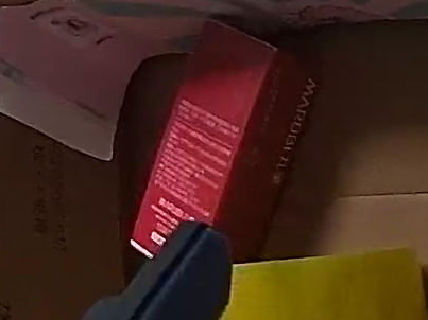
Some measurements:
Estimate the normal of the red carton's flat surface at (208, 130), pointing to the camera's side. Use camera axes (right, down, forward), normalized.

[-0.62, -0.09, -0.78]

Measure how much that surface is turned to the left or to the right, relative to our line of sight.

39° to the left

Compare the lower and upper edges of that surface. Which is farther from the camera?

The upper edge

